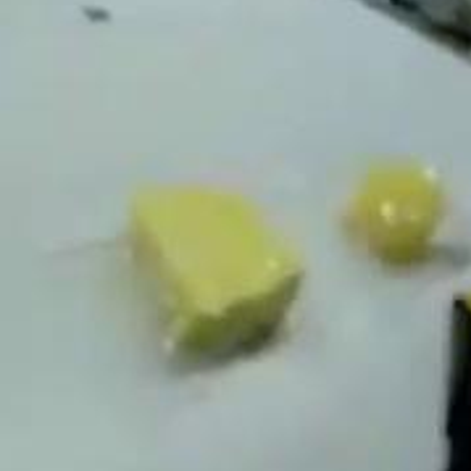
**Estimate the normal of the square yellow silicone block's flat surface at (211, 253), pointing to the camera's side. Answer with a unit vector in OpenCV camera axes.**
x=0.32, y=-0.70, z=-0.64

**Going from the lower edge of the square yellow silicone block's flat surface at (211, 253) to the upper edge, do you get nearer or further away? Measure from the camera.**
Further away.

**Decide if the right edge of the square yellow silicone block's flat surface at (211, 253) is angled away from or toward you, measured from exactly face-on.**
Away.

